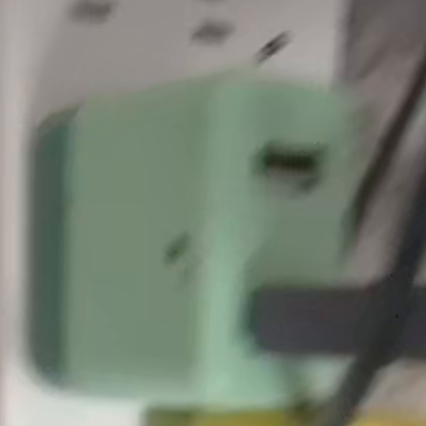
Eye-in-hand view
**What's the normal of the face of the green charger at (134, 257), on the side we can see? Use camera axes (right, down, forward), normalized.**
x=-0.73, y=-0.10, z=-0.67

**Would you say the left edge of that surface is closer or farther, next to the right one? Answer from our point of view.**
farther

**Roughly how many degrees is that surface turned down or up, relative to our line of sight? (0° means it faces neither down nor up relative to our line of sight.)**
6 deg up

